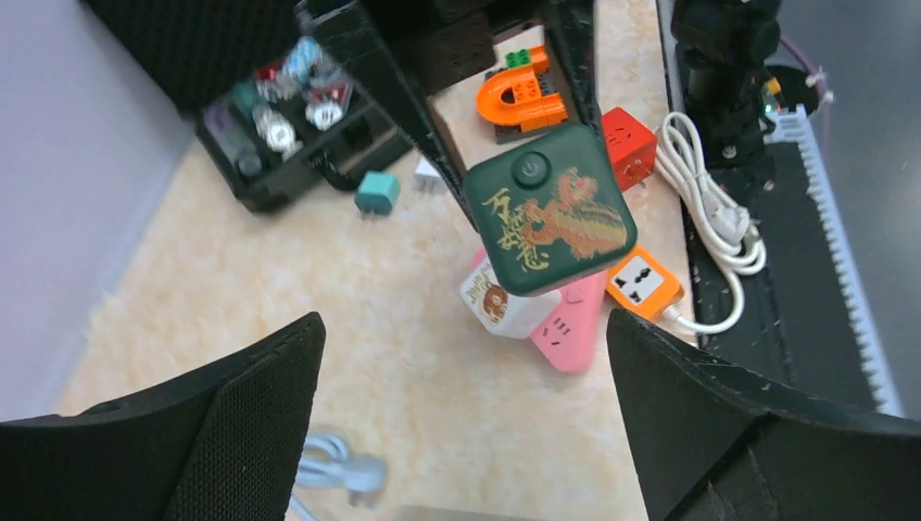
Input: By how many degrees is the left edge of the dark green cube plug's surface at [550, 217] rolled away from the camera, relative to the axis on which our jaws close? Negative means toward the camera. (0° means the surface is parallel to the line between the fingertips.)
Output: 12
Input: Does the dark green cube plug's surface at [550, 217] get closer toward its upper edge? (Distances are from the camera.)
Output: no
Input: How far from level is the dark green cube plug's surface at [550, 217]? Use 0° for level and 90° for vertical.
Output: 24°
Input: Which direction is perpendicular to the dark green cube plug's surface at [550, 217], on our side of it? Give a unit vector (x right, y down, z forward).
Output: [-0.23, -0.09, -0.97]
